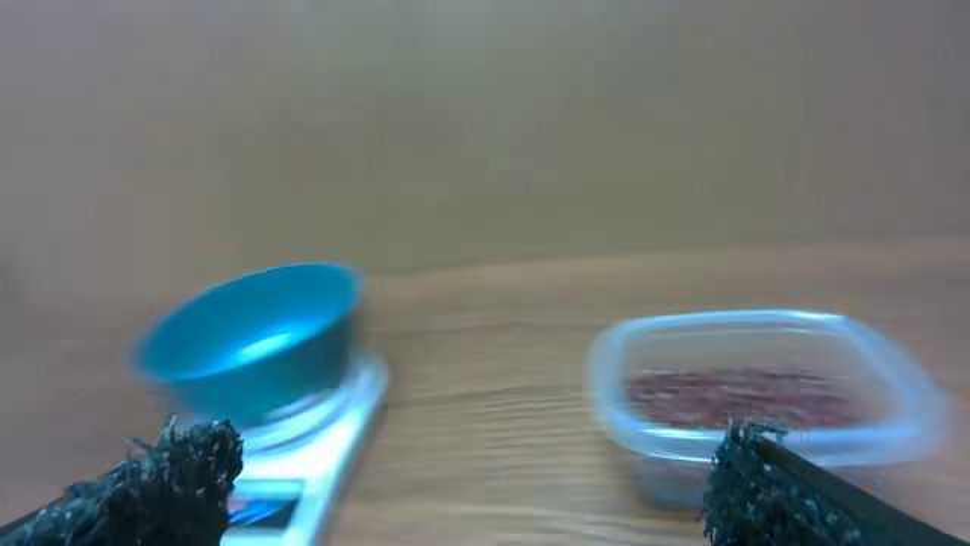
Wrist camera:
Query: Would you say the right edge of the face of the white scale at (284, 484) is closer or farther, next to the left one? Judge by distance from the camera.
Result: Closer.
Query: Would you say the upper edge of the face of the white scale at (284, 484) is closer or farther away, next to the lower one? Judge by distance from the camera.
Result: Farther away.
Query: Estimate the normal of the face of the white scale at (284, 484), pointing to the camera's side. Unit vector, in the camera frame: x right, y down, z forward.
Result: (-0.15, -0.85, -0.51)
